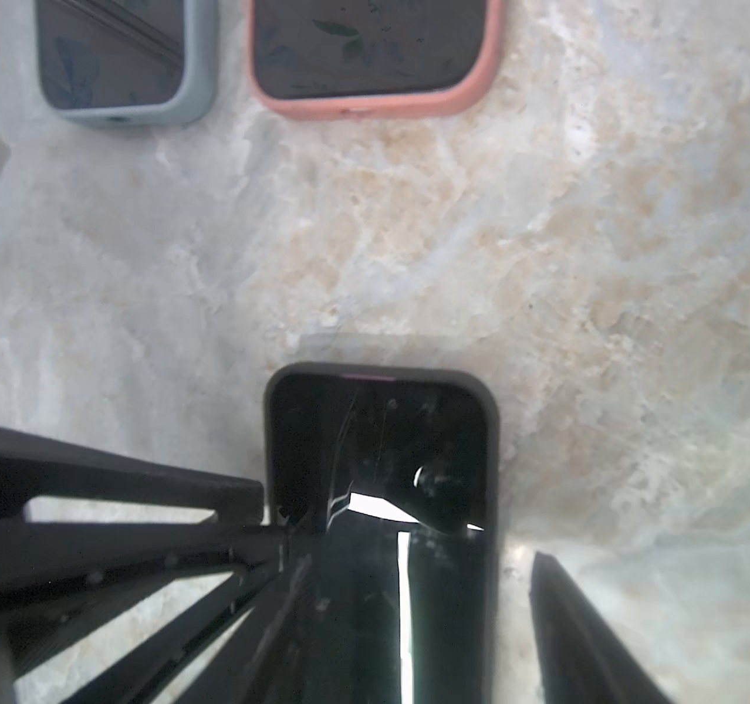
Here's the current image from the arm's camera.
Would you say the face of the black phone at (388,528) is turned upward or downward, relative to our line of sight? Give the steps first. Normal (right, down, forward): [-0.41, 0.15, -0.90]
Result: Downward
